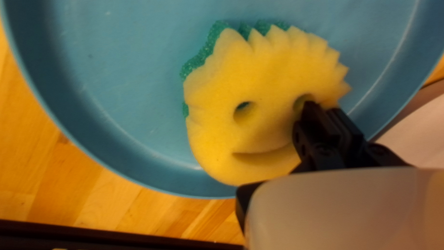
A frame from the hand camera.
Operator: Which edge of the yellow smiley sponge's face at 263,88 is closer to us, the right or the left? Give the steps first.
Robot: Normal (right, down, forward): x=0.26, y=0.52, z=-0.81
Result: The left edge.
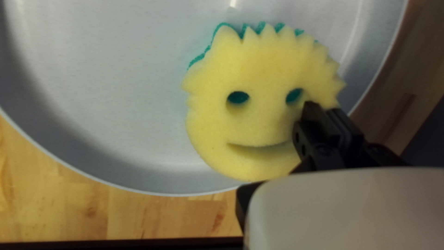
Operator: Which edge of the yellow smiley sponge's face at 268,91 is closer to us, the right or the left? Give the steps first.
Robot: Normal (right, down, forward): x=0.13, y=0.44, z=-0.89
Result: The left edge.
